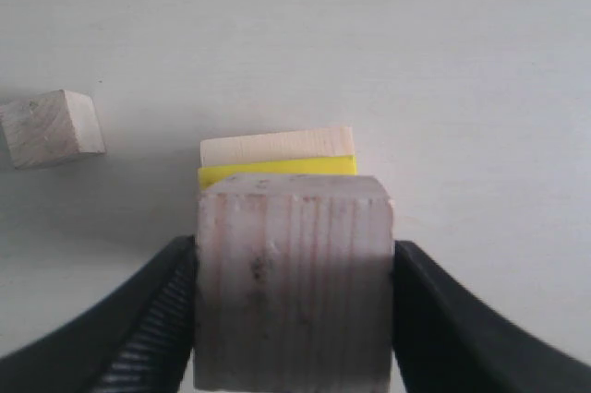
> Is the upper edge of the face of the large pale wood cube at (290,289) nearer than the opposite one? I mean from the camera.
Yes
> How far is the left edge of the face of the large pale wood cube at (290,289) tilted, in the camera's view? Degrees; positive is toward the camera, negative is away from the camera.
0
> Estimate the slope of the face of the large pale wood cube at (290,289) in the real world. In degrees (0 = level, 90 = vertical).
3°
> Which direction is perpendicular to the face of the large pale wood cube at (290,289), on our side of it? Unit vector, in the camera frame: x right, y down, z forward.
[0.01, 0.08, -1.00]
